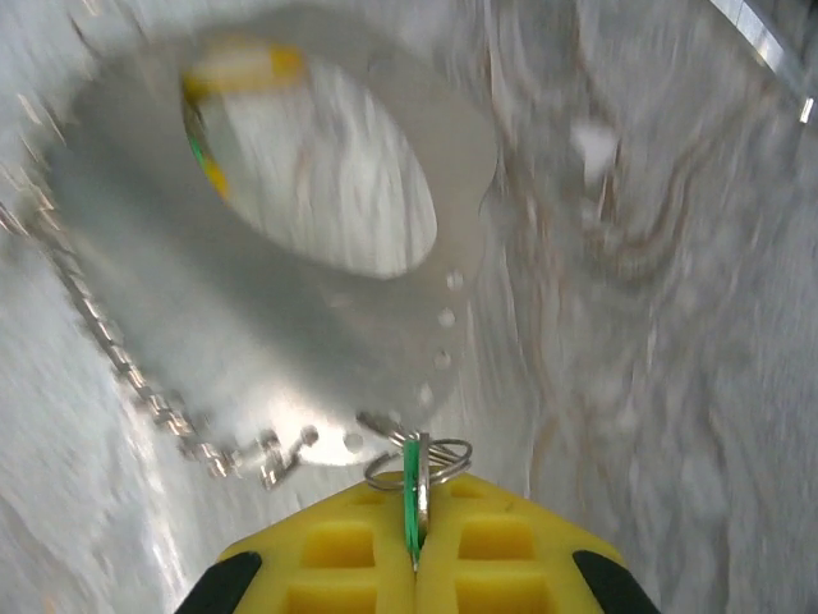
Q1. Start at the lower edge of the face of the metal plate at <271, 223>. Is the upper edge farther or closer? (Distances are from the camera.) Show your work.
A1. Normal (right, down, forward): (0.10, -0.13, -0.99)
Result: Farther.

